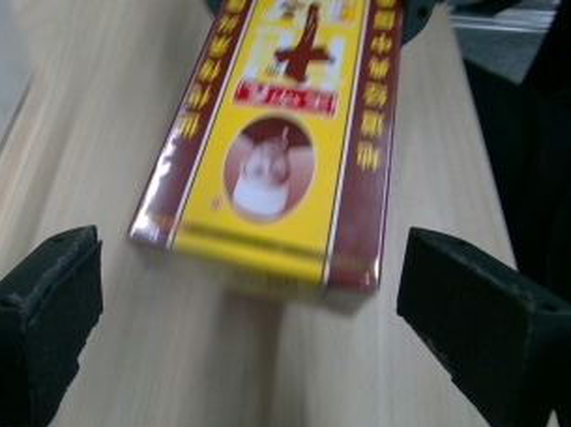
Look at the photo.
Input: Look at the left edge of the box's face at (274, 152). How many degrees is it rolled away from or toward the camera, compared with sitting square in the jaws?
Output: Away by 3 degrees.
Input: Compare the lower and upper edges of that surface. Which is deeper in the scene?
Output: Upper.
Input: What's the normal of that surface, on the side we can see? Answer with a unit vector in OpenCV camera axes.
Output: (0.10, -0.45, -0.89)
